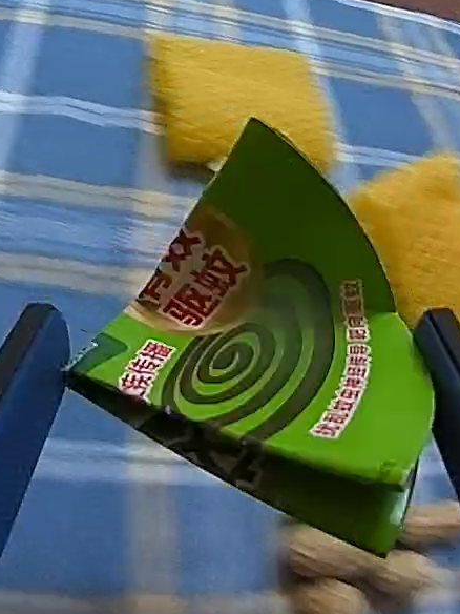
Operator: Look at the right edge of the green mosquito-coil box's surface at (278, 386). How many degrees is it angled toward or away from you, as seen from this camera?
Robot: 10 degrees toward me.
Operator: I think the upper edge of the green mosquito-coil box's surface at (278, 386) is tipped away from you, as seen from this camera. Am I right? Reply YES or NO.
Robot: YES
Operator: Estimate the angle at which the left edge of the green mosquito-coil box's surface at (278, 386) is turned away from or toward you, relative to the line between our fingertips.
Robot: 10 degrees away from me.
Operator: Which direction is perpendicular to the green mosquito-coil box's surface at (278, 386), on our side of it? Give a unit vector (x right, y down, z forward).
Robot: x=-0.18, y=-0.72, z=-0.68
